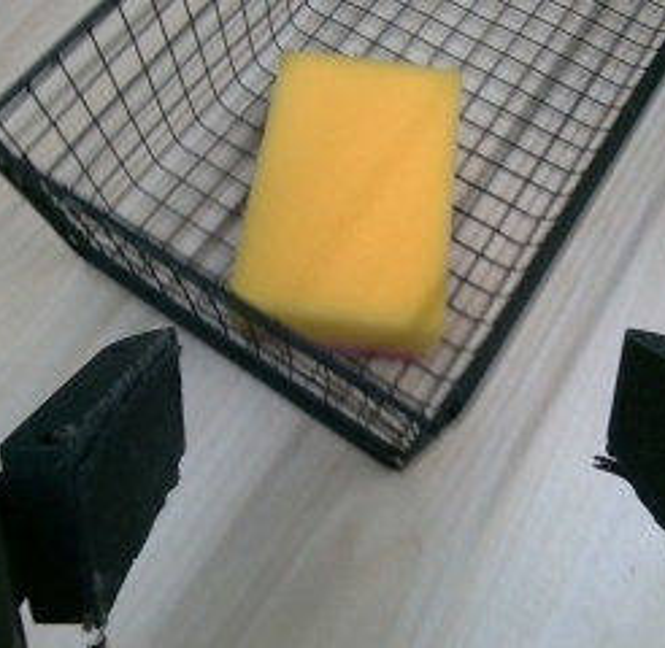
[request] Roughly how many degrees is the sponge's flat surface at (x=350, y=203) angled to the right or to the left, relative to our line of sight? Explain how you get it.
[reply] Normal (right, down, forward): x=0.00, y=-0.32, z=-0.95
Result: To the right by 2 deg
